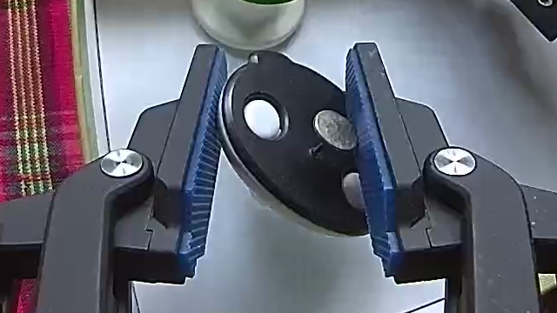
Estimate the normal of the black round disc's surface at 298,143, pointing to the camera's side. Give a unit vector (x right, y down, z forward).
x=0.46, y=-0.40, z=-0.80
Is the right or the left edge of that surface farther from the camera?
The right edge
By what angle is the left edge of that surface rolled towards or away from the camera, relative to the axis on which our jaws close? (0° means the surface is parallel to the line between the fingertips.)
Towards the camera by 27°
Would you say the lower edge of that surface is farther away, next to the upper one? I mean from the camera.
No
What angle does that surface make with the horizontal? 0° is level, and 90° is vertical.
21°
